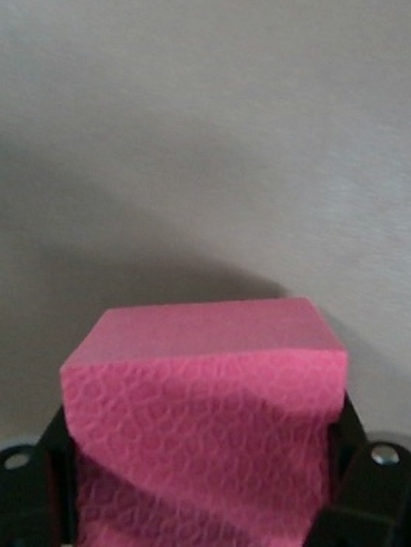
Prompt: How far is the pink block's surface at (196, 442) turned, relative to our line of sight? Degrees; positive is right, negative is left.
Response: 0

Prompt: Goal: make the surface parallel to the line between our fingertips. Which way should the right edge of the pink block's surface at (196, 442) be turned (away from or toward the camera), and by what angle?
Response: turn it toward the camera by 5°

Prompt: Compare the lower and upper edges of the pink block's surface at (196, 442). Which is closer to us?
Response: upper

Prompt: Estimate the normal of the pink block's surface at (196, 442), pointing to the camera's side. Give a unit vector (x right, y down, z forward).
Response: x=0.01, y=0.18, z=-0.98

